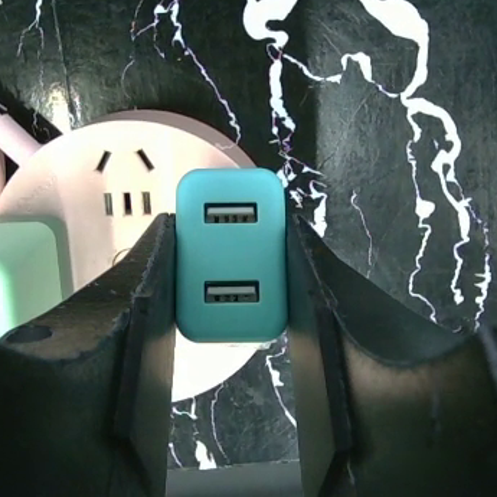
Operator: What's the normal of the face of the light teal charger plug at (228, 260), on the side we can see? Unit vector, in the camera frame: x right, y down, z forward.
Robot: [0.00, -0.03, -1.00]
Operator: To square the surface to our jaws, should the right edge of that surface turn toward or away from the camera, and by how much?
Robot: turn it away from the camera by 1°
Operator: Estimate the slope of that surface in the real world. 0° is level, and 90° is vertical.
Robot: 21°
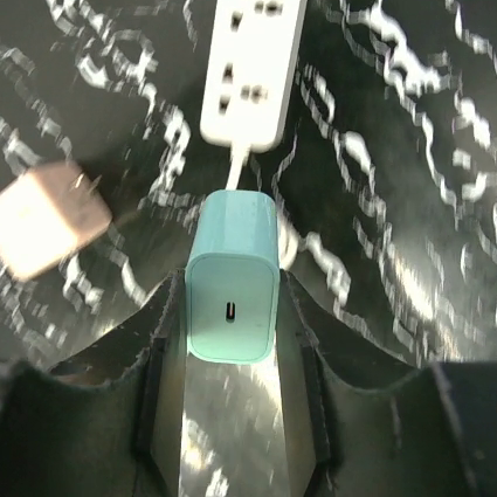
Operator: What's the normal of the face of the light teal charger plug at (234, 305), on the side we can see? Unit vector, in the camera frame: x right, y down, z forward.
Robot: [-0.04, 0.46, -0.89]
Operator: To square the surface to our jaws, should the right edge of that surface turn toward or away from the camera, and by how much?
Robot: turn it away from the camera by 3°
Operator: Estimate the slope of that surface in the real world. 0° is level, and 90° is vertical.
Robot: 14°
